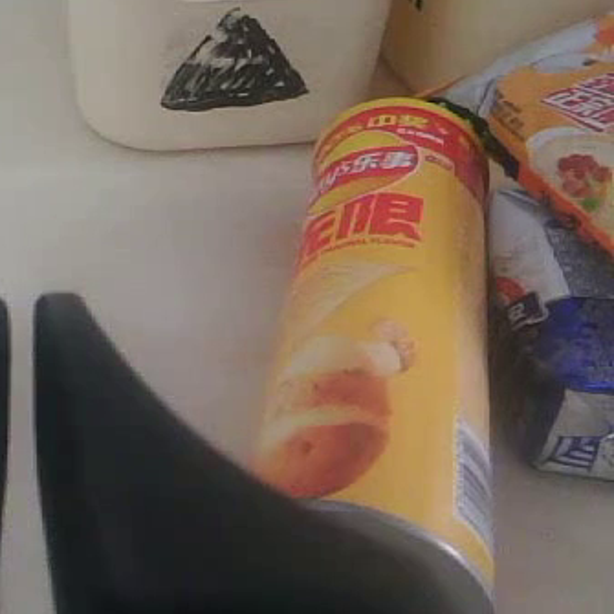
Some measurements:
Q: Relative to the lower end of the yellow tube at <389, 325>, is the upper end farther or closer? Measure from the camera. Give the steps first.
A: Ends: upper <411, 98>; lower <367, 569>
Axis, lower to upper (right, down, forward): x=0.15, y=-0.68, z=0.72
Result: Farther
